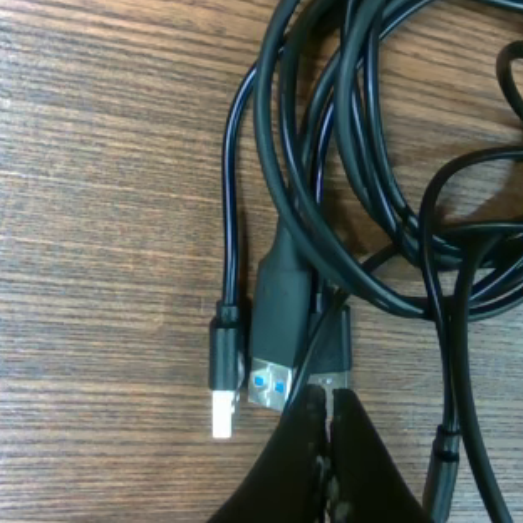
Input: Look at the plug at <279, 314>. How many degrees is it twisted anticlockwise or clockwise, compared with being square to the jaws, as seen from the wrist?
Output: 8 degrees clockwise.
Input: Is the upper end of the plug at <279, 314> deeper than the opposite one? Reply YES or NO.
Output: NO
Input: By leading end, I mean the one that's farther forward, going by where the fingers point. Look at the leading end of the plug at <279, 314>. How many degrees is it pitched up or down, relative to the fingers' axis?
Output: 69 degrees up.
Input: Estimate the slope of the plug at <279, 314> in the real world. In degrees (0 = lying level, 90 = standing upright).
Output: 1 degree.
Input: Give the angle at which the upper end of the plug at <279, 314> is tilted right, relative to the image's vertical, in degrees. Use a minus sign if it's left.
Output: 7
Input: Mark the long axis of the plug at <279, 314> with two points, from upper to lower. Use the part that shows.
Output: <291, 225> and <267, 409>
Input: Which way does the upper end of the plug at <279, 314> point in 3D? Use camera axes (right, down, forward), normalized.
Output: x=0.12, y=-0.98, z=-0.18
